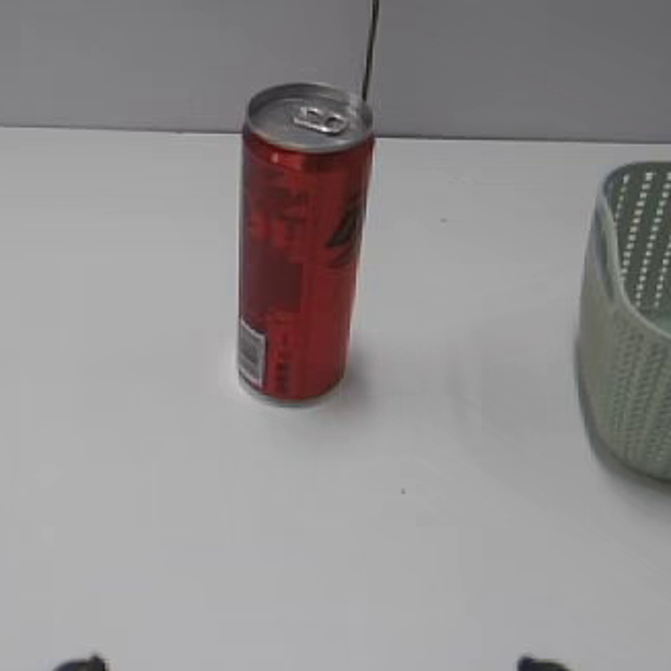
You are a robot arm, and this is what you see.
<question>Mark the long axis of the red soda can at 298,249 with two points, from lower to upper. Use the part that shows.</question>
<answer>291,402 and 305,84</answer>
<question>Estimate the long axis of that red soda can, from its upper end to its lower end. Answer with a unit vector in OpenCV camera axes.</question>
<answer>[-0.06, 0.76, 0.64]</answer>
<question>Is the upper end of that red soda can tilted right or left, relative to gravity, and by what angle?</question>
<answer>0°</answer>
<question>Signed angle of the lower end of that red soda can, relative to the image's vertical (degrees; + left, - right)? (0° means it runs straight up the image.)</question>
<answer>3</answer>
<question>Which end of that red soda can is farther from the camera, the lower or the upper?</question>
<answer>lower</answer>
